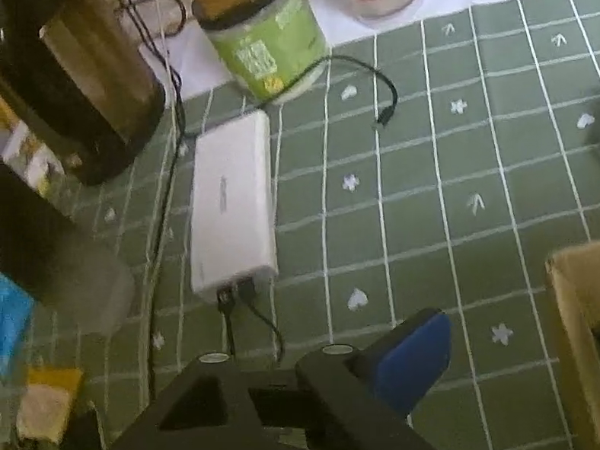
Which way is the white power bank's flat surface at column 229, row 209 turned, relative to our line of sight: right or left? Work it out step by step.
Normal (right, down, forward): [-0.44, -0.47, -0.76]
Result: left
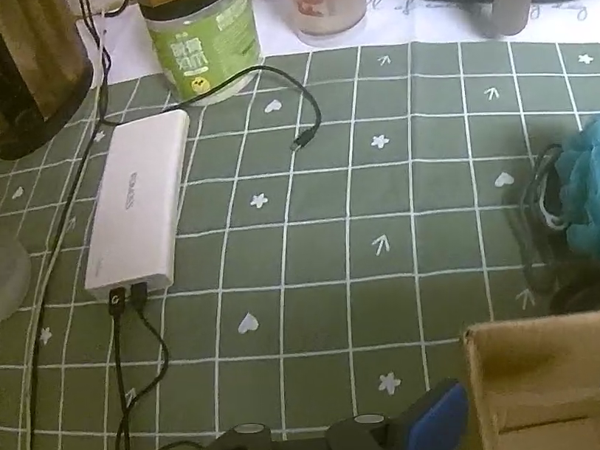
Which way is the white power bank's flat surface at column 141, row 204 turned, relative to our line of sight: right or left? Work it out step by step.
Normal (right, down, forward): [-0.20, -0.54, -0.82]
Result: left
